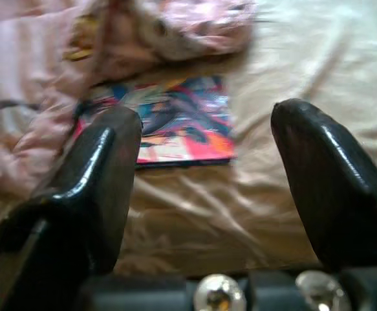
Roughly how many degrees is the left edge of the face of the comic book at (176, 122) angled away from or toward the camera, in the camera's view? 3 deg away from the camera.
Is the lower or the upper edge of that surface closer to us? The lower edge.
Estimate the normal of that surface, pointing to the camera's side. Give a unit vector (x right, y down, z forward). x=-0.01, y=-0.50, z=-0.87
